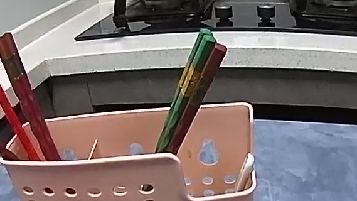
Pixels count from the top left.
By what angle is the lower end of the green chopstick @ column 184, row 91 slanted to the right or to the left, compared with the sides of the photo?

Left by 22°

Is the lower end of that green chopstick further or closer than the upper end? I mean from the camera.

Further

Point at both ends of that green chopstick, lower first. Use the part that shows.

column 159, row 153 and column 210, row 29

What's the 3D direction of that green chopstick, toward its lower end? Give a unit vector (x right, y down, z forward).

x=-0.32, y=0.81, z=0.50

